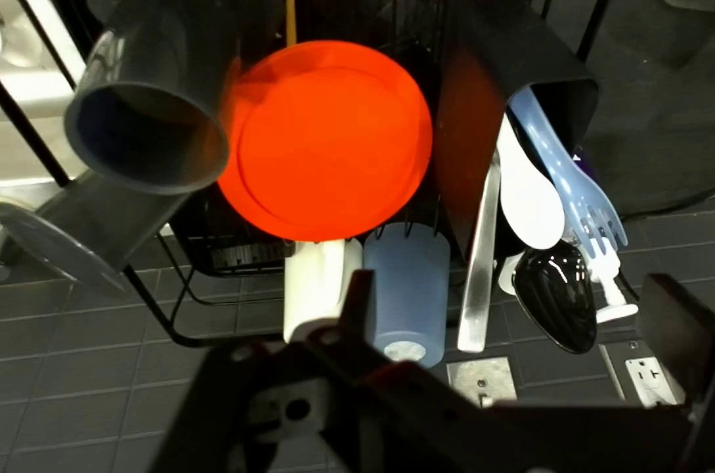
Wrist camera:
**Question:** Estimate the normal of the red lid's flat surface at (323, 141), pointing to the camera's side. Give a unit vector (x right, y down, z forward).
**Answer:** [0.16, 0.54, -0.82]

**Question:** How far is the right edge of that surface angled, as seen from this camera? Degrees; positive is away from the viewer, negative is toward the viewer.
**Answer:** 6

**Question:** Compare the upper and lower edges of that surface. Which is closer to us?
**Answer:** the upper edge

